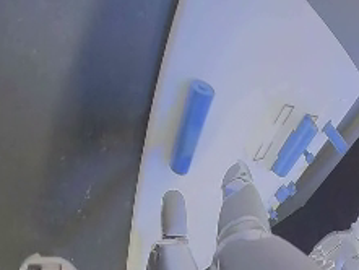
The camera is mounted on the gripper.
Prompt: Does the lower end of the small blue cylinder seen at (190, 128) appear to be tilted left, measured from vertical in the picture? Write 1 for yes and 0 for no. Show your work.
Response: Ends: lower (177, 173); upper (204, 82)
Result: 1

